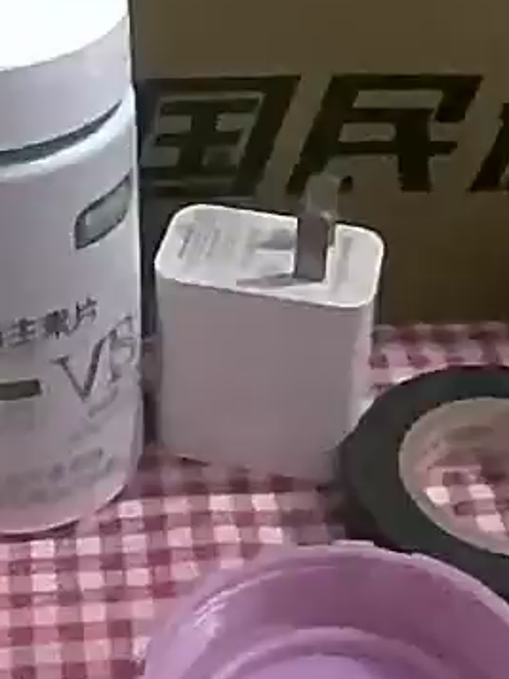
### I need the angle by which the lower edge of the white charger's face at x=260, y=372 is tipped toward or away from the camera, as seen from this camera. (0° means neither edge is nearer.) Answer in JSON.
{"direction": "away", "degrees": 38}

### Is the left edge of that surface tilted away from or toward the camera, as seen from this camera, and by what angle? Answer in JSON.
{"direction": "away", "degrees": 7}

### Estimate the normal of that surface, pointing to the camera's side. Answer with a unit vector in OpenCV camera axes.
x=-0.10, y=0.59, z=-0.80

